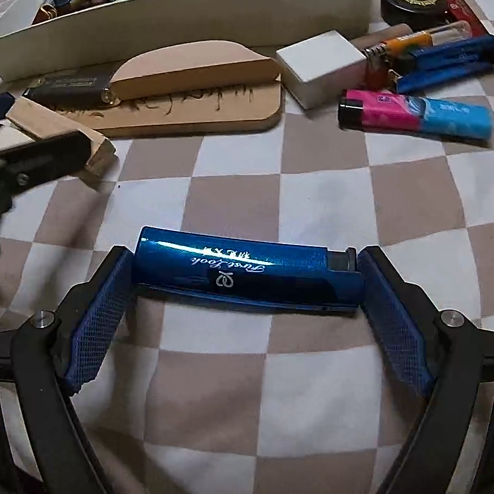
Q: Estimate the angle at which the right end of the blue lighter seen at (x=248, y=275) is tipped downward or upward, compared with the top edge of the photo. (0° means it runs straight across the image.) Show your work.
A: Ends: right (x=364, y=286); left (x=133, y=255)
Result: Down by 8 degrees
